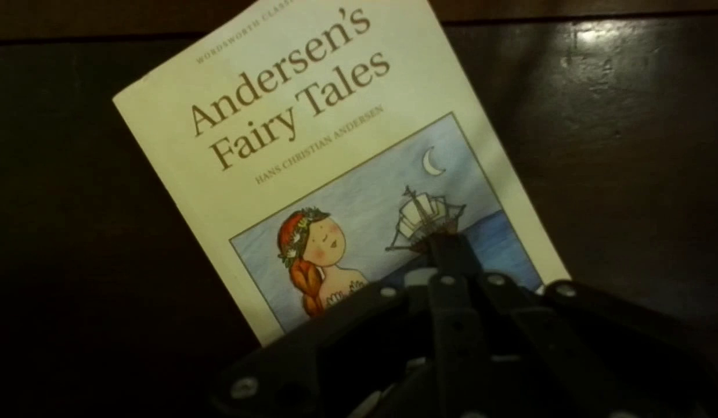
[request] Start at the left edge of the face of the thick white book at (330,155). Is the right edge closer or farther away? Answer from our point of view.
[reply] Closer.
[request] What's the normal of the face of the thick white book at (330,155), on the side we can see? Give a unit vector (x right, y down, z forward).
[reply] (-0.10, 0.10, -0.99)
